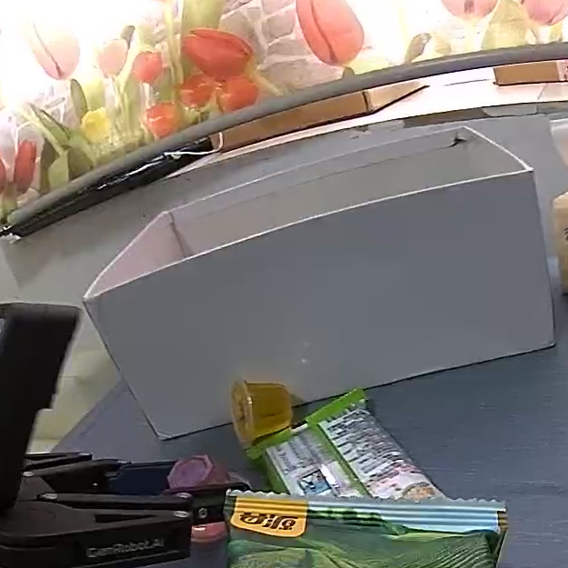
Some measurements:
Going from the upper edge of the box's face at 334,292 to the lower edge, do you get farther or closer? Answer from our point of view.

farther

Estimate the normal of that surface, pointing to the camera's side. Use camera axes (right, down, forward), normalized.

(-0.08, 0.38, -0.92)

